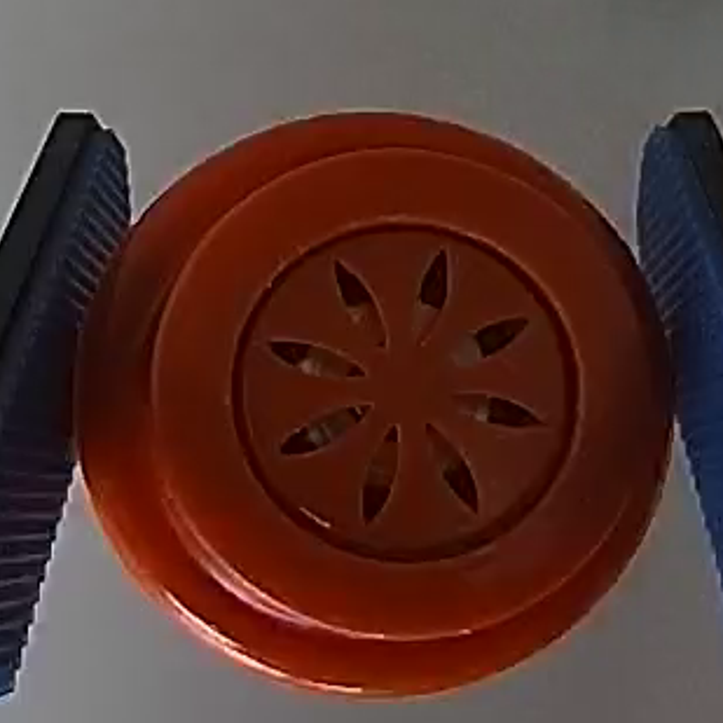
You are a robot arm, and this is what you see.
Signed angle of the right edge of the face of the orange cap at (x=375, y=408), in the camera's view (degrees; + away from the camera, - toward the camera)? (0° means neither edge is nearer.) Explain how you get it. Normal (right, down, forward): x=0.20, y=-0.06, z=-0.98
Result: 12
